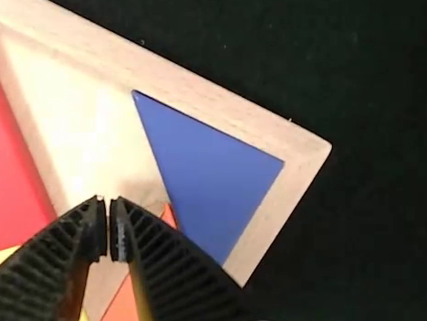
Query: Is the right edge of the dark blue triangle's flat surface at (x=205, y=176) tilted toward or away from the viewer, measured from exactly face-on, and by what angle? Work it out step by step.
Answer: Normal (right, down, forward): (0.16, 0.28, -0.95)
Result: Away by 8°
